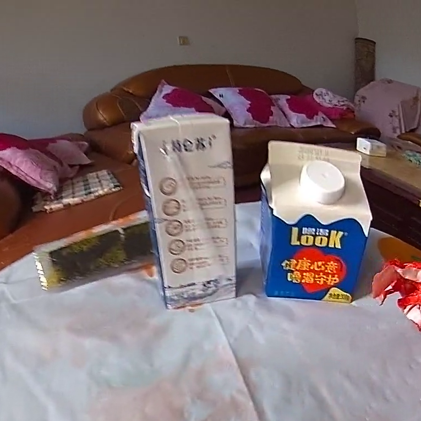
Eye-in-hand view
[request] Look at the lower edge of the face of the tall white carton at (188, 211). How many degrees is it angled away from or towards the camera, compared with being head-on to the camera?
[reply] away from the camera by 21 deg
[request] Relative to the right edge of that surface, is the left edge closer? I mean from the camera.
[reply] yes
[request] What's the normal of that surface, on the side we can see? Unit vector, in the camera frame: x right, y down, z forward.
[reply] [0.26, 0.35, -0.90]
